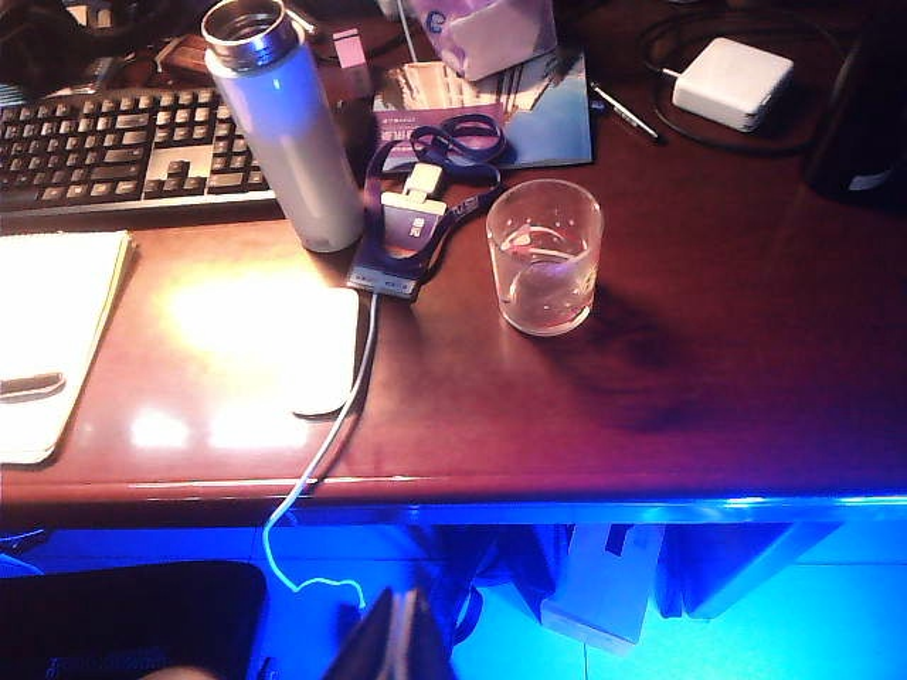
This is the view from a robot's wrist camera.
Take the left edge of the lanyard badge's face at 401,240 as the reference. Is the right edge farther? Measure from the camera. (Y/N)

N

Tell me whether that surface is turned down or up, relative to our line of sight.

up

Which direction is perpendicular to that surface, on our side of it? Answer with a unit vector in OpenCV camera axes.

(-0.11, -0.50, -0.86)

